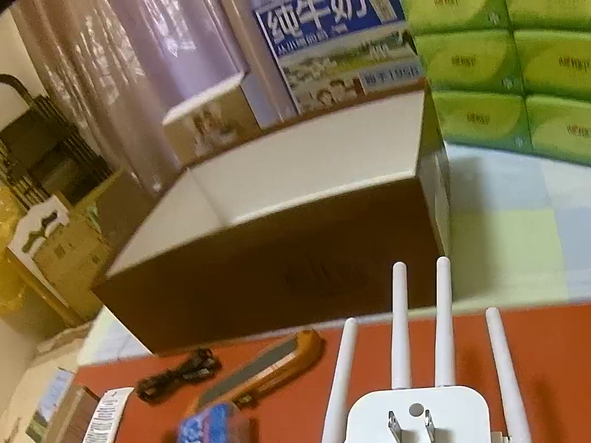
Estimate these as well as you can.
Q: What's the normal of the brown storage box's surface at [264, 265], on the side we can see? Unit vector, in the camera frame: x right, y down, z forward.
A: (-0.24, 0.58, -0.78)
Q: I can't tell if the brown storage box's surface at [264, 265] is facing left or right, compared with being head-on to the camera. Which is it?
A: Left
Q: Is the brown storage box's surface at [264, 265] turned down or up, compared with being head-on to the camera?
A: Down
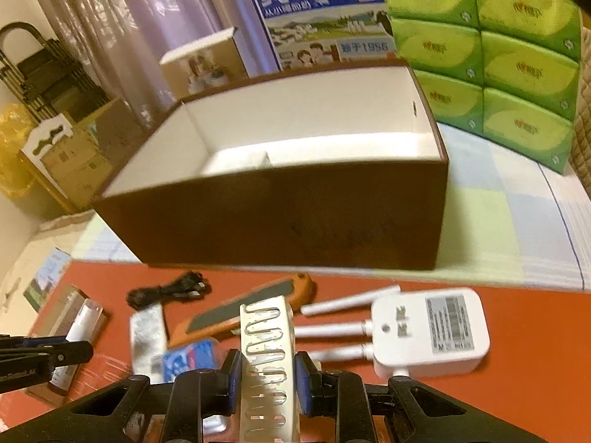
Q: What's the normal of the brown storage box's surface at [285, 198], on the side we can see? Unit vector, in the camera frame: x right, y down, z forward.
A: (-0.19, 0.73, -0.66)
